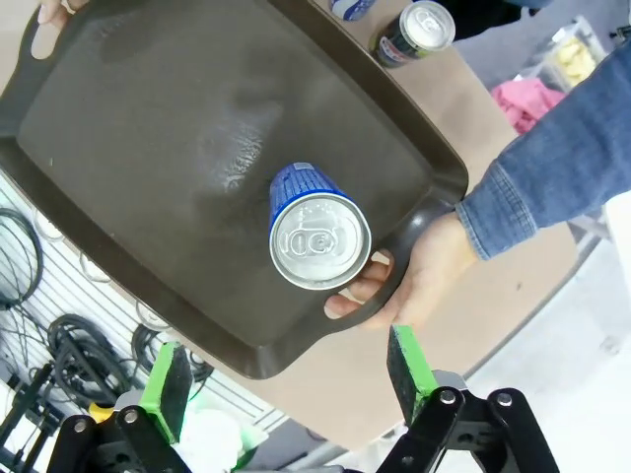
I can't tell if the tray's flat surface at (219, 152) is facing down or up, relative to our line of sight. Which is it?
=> down
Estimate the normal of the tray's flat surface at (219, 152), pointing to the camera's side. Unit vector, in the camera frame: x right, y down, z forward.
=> (0.11, 0.37, -0.92)
